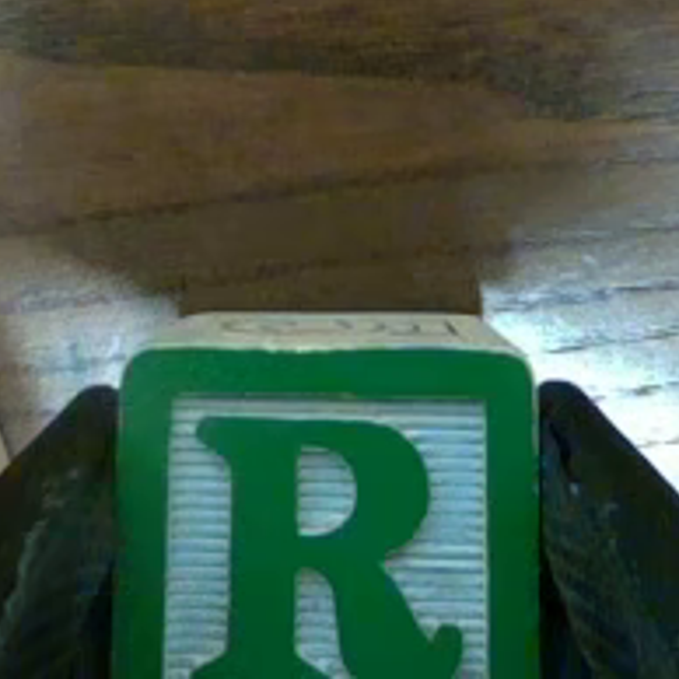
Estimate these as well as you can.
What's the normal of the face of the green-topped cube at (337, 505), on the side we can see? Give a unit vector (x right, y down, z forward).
(-0.01, 0.02, -1.00)
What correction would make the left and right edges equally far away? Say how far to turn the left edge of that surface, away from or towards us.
turn it towards us by 1 deg
